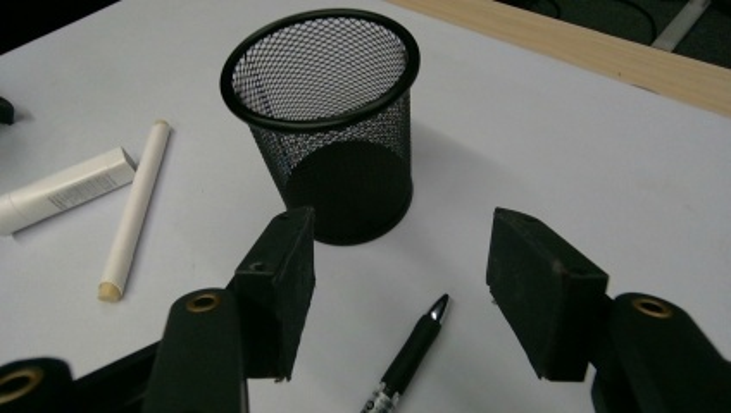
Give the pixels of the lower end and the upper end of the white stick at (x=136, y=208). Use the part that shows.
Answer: (x=108, y=301) and (x=163, y=120)
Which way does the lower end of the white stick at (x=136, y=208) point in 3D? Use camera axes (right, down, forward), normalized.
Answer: (0.10, 0.81, -0.58)
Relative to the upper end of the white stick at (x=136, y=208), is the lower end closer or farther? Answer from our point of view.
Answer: Closer
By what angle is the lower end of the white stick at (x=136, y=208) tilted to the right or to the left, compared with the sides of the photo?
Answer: 17 deg to the left
